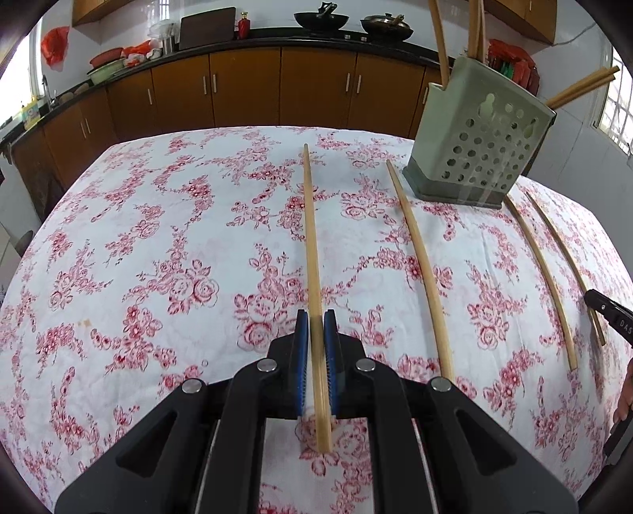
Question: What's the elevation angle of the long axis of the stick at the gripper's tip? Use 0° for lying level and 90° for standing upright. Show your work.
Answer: Ends: upper [305, 144]; lower [325, 452]
Axis, lower to upper (right, down, forward): (-0.06, -0.78, 0.62)
Up: (0.08, -0.62, -0.78)
Result: 0°

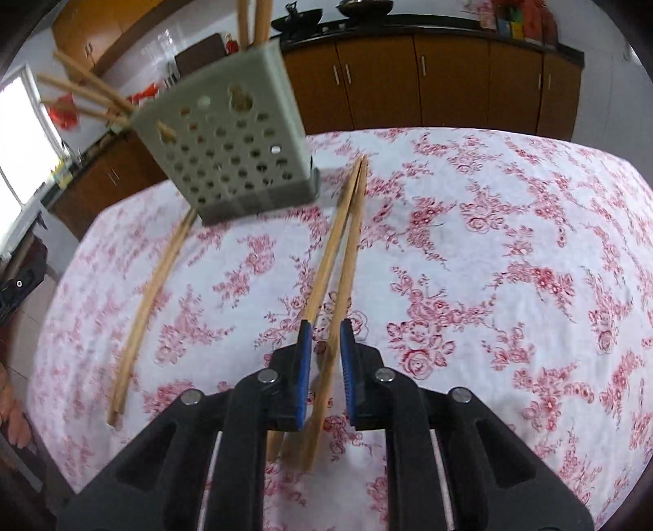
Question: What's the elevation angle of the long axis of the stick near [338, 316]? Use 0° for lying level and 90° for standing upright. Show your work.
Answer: Ends: lower [304, 471]; upper [366, 157]
Axis, upper to lower (right, down, forward): (-0.20, 0.81, -0.55)
Up: (-0.21, -0.58, -0.78)
Result: 0°

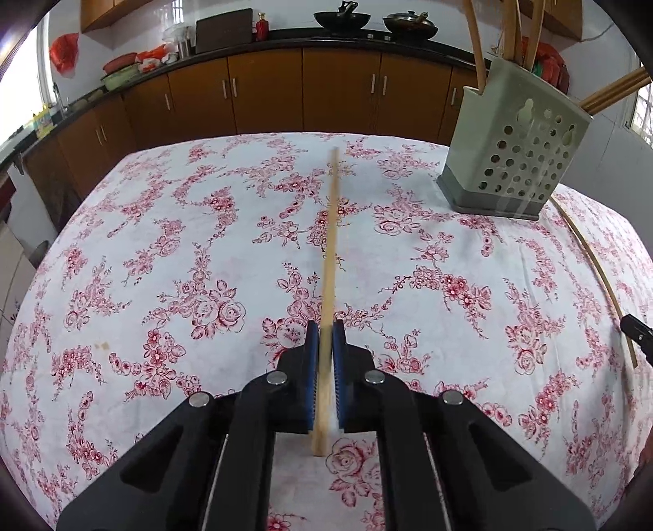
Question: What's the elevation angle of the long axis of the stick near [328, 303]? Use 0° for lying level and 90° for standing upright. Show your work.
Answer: Ends: upper [336, 148]; lower [319, 456]
Axis, lower to upper (right, down, forward): (0.05, -0.77, 0.63)
Up: (0.03, -0.61, -0.79)
Result: 1°

